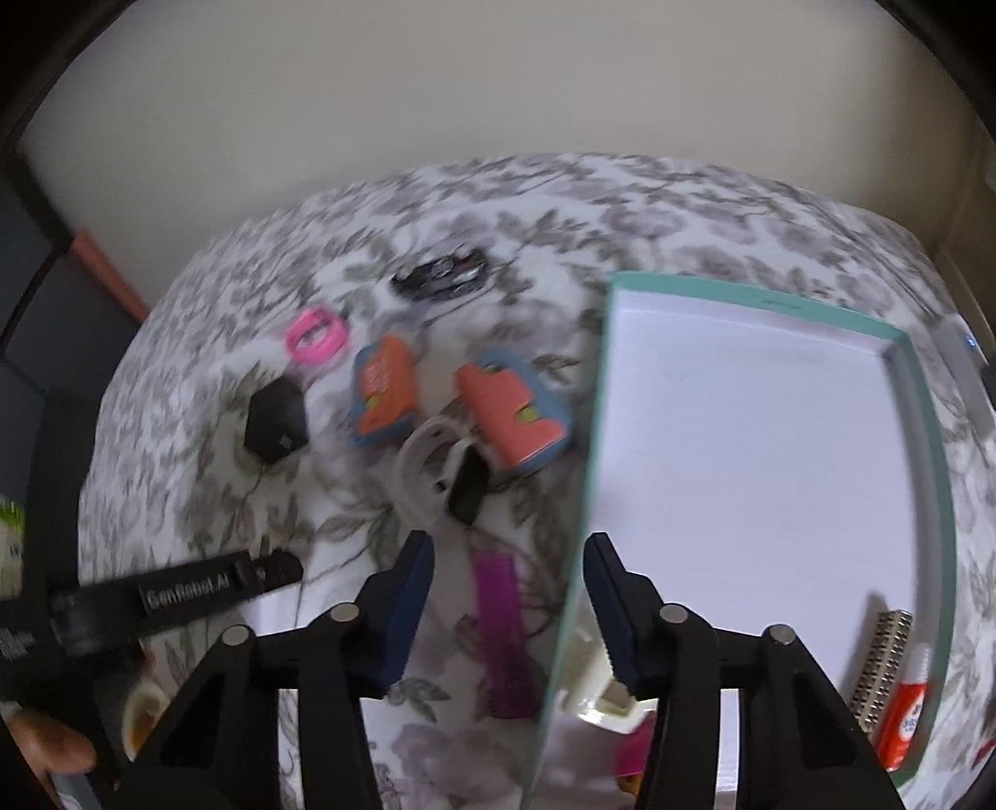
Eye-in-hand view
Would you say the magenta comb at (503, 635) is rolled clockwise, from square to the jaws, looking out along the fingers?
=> No
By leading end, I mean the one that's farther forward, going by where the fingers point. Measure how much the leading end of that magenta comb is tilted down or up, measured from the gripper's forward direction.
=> 47 degrees up
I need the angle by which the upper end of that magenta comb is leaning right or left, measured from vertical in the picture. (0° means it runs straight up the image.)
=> 7 degrees left
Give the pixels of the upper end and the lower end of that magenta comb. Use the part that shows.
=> (494, 549) and (513, 719)
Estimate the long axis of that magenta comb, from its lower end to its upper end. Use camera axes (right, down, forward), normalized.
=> x=-0.10, y=-0.83, z=0.54
